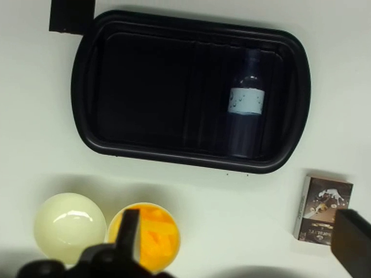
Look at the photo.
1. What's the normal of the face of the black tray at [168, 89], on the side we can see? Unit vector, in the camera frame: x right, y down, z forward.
[0.00, 0.02, -1.00]
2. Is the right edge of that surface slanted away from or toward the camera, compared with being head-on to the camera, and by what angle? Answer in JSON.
{"direction": "toward", "degrees": 3}
